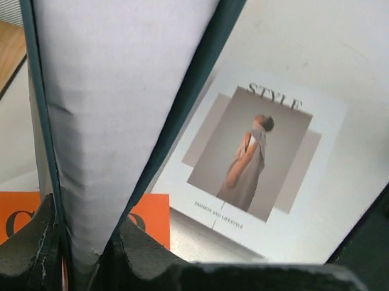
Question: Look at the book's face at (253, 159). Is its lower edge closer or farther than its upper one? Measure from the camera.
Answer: closer

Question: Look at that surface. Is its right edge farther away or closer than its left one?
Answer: farther away

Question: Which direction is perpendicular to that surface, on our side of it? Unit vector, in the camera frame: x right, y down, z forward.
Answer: (0.18, -0.43, -0.89)

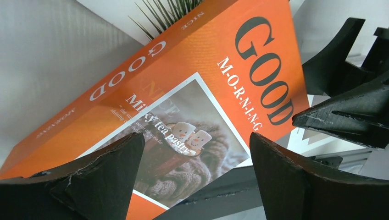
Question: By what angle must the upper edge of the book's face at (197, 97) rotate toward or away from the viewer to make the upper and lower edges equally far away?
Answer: turn it away from the viewer by 32 deg

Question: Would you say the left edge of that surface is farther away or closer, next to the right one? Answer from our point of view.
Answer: closer

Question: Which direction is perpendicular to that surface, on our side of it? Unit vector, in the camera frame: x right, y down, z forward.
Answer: (0.29, 0.55, -0.78)

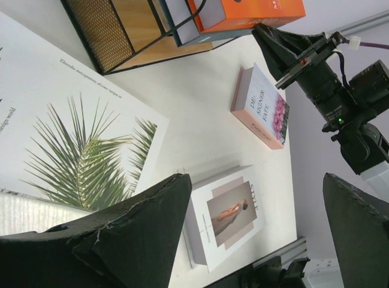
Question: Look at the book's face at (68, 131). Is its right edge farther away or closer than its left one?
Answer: farther away

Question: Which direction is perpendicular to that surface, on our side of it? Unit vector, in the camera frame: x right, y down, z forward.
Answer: (0.69, -0.12, -0.72)

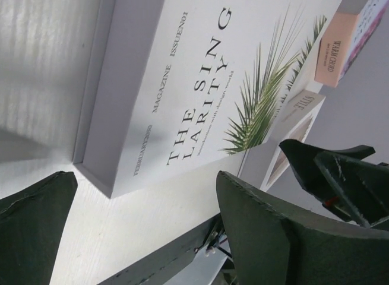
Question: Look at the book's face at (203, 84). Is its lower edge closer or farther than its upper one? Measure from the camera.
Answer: farther

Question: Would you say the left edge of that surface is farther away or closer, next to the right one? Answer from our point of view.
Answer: closer

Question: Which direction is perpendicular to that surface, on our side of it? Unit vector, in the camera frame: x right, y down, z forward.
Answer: (0.78, 0.46, -0.43)

